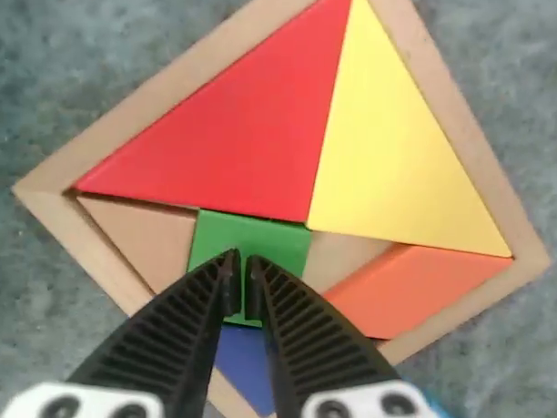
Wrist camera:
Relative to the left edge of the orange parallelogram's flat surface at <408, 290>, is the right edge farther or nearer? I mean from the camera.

farther

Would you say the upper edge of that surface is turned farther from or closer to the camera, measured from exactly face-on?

closer to the camera

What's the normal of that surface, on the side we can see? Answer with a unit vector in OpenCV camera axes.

[0.08, 0.28, -0.96]

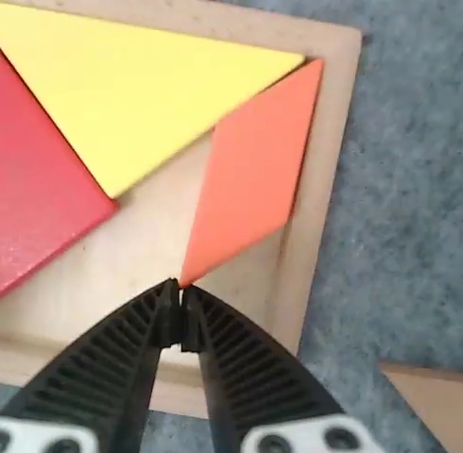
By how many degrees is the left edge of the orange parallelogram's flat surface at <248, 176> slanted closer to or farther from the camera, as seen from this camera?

6 degrees closer to the camera

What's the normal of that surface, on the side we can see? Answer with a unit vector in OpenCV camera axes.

[0.06, 0.08, -0.99]

